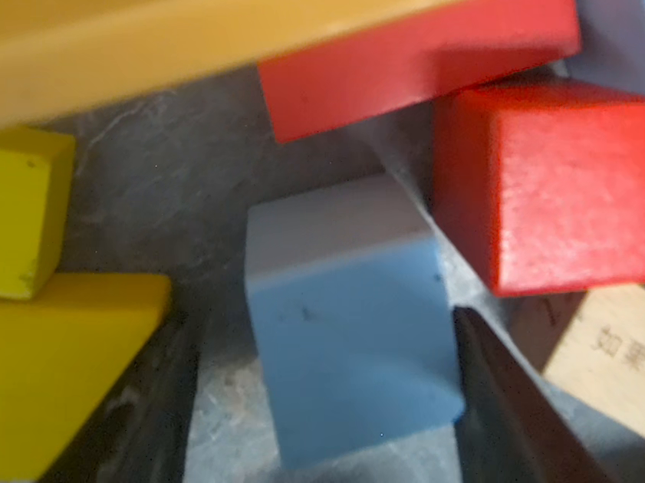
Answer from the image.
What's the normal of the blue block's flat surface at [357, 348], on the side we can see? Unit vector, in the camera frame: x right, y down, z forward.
x=0.12, y=0.38, z=-0.92
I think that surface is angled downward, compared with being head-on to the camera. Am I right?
yep
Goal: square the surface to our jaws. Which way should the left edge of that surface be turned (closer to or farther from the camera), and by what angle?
turn it farther from the camera by 7 degrees
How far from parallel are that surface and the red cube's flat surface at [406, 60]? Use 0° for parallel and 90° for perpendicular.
5 degrees
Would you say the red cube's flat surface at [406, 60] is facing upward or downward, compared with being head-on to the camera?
downward
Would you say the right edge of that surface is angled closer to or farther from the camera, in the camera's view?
farther from the camera
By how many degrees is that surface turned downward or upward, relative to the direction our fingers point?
upward by 21 degrees
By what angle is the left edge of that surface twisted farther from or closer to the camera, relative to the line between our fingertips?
closer to the camera by 6 degrees
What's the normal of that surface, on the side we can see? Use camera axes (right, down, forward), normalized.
x=0.11, y=0.45, z=-0.88
